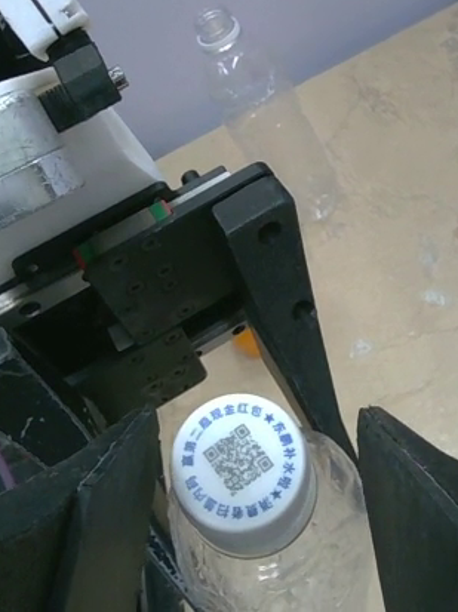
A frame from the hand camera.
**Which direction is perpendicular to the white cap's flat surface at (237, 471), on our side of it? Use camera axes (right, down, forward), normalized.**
(-0.12, -0.38, -0.92)

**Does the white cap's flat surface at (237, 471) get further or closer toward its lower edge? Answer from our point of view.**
Closer

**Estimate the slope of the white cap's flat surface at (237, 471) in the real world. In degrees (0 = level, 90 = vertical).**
21°

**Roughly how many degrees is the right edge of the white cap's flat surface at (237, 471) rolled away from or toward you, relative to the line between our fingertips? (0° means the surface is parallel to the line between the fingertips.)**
4° toward me

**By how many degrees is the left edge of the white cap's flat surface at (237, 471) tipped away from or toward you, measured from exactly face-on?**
6° away from me

